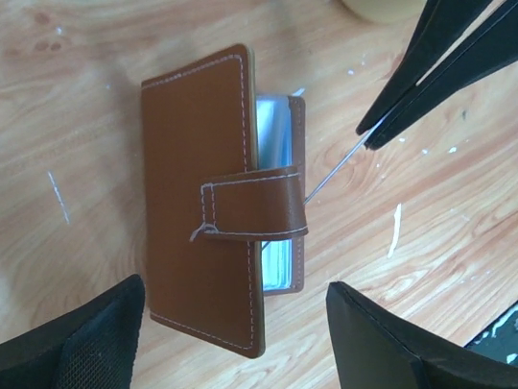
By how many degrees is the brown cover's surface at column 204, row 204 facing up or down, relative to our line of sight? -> 5° down.
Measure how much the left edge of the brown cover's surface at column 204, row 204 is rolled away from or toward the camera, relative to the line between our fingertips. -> 48° away from the camera.
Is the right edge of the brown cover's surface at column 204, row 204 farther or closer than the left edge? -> Closer.
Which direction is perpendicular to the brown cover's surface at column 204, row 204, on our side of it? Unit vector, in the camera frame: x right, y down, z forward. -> (-0.72, 0.03, -0.69)
